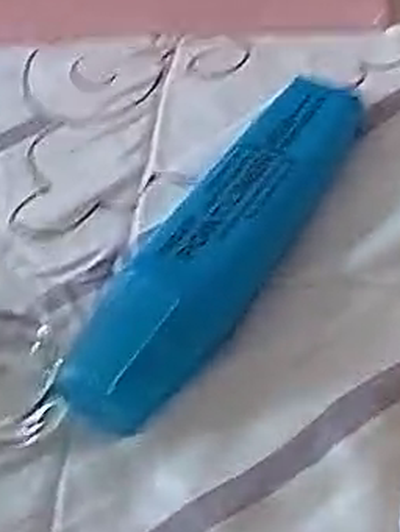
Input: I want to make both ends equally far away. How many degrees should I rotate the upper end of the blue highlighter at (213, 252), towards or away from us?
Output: Turn it towards us by 35°.
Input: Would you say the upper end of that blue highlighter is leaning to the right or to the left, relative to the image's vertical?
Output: To the right.
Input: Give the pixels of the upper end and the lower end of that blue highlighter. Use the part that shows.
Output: (342, 83) and (80, 418)
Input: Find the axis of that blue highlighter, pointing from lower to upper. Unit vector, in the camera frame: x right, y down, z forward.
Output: (0.53, -0.67, 0.52)
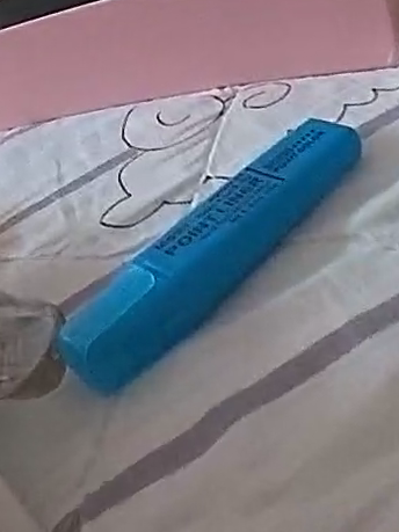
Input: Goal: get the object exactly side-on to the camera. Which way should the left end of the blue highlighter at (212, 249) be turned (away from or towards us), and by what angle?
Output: Turn it away from us by 26°.
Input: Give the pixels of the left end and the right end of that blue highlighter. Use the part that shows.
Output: (78, 377) and (350, 125)
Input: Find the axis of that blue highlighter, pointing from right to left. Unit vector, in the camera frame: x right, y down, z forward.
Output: (-0.67, 0.63, -0.39)
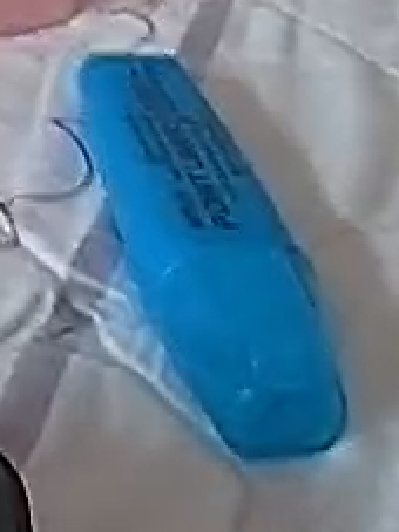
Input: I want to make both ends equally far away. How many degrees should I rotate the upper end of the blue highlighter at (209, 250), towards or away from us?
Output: Turn it towards us by 55°.
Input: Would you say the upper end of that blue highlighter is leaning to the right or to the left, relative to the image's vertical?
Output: To the left.
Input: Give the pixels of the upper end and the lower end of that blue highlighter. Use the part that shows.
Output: (115, 44) and (296, 460)
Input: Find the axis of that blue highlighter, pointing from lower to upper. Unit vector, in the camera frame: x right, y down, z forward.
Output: (-0.23, -0.56, 0.79)
